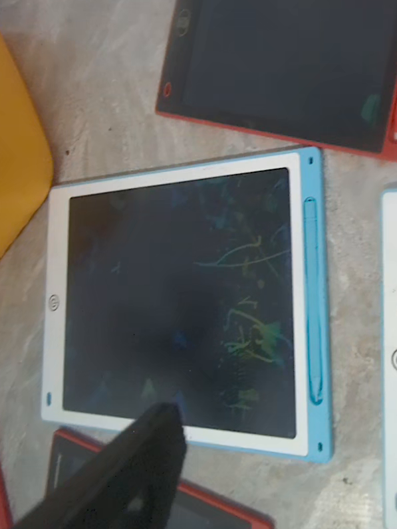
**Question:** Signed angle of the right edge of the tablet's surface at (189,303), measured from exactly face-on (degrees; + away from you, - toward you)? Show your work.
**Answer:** Normal (right, down, forward): x=-0.71, y=0.06, z=-0.70
Result: -46

